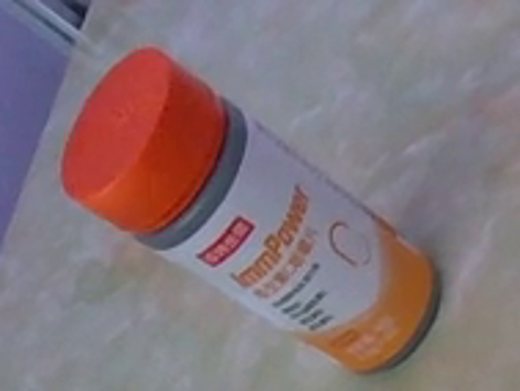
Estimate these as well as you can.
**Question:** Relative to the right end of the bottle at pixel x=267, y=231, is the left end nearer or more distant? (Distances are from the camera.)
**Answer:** nearer

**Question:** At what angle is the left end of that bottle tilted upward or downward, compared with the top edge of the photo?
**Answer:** upward by 36°

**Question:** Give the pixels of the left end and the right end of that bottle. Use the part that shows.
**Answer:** x=85, y=100 and x=420, y=341

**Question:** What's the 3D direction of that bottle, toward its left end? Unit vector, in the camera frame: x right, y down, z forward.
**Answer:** (-0.75, -0.54, -0.39)

